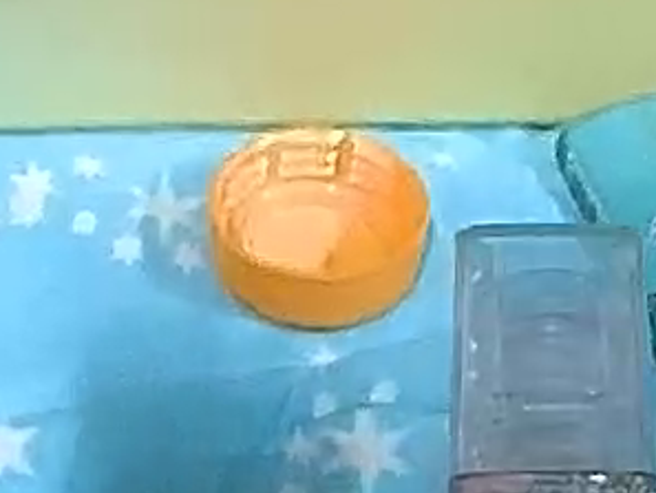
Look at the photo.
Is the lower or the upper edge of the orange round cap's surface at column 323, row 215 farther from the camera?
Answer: the upper edge
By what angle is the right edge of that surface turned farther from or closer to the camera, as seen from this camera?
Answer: 10° farther from the camera
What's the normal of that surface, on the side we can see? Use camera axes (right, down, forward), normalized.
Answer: (0.14, -0.57, -0.81)
